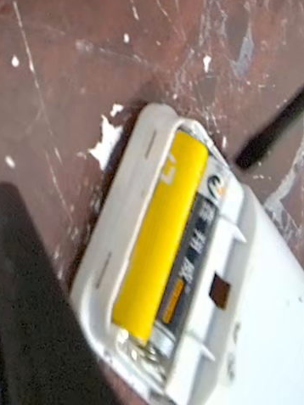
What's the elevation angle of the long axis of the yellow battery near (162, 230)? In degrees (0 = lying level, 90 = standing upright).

2 degrees

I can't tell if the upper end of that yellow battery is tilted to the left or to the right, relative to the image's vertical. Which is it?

Right

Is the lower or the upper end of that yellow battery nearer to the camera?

Lower

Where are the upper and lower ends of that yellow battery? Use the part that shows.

(193, 137) and (128, 333)

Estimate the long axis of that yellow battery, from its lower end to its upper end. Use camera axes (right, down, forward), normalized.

(0.39, -0.85, 0.36)

